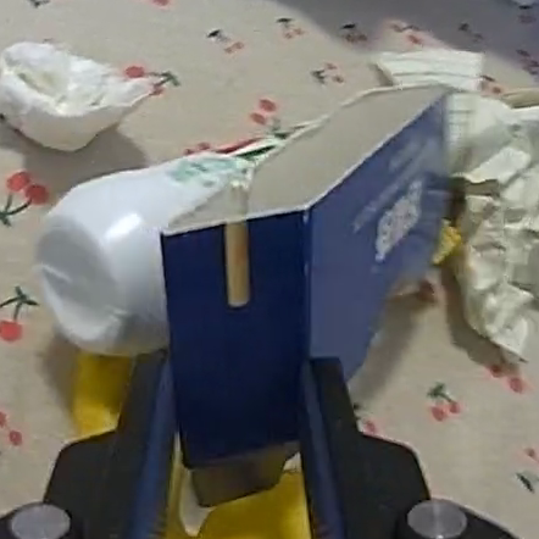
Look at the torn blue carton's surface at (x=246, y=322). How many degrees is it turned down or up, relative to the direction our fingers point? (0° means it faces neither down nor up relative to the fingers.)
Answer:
4 degrees down
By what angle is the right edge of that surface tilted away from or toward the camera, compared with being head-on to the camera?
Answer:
13 degrees away
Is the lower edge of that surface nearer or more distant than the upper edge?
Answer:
more distant
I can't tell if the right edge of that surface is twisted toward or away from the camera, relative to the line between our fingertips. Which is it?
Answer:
away
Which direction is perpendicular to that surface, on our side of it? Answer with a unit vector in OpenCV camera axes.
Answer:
(0.22, 0.42, -0.88)
